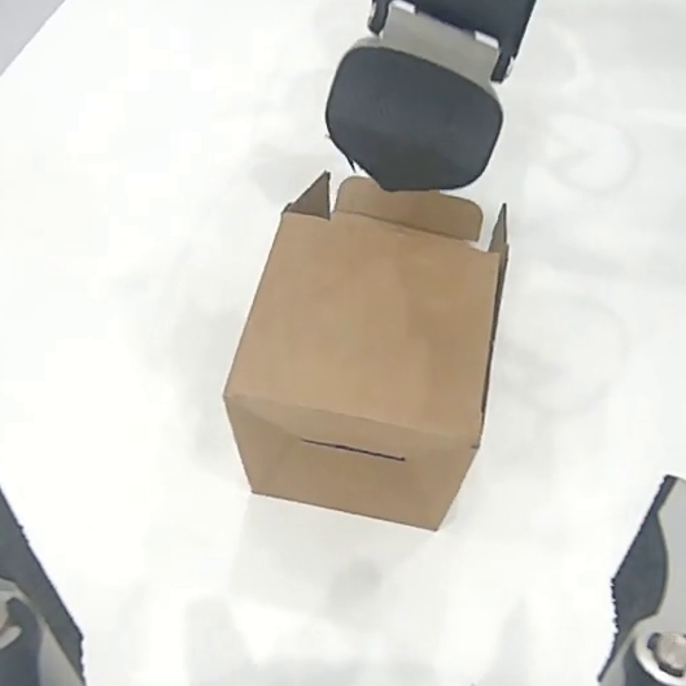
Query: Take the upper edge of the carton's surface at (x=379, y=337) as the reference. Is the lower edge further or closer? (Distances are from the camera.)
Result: Closer.
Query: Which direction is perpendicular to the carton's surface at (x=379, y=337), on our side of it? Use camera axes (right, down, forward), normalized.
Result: (0.03, -0.55, -0.83)
